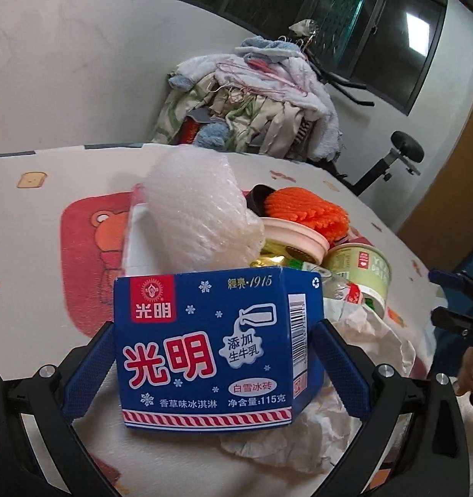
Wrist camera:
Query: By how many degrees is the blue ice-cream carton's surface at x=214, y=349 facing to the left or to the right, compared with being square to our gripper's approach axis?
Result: 9 deg left.
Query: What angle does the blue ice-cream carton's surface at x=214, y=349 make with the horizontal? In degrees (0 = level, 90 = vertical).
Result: 38 deg.
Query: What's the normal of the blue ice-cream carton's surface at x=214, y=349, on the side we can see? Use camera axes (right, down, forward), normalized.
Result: (-0.03, -0.28, -0.96)
